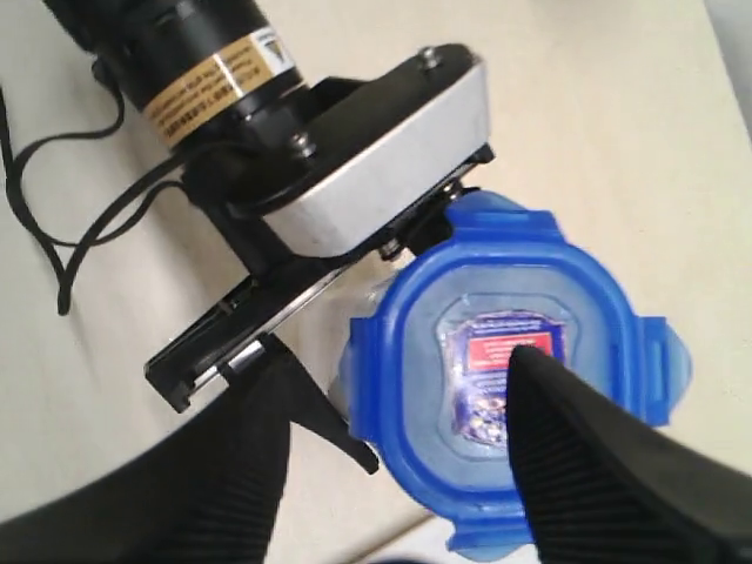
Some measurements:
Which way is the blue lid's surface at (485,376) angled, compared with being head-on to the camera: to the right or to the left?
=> To the right.
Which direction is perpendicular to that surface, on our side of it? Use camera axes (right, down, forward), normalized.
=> (0.29, -0.09, -0.95)
